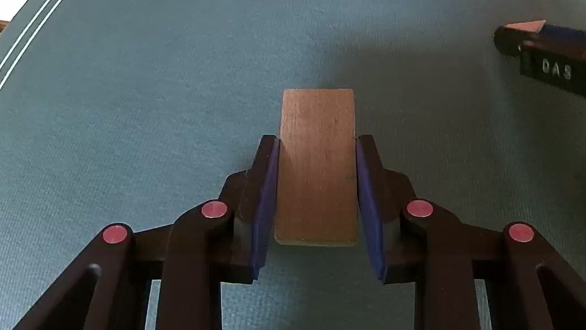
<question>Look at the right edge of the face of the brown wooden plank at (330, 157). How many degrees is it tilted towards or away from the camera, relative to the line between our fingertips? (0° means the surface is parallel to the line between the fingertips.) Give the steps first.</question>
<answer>Normal (right, down, forward): [-0.10, -0.31, -0.95]
Line between the fingertips: [1.00, 0.01, -0.07]
Result: 3 deg towards</answer>
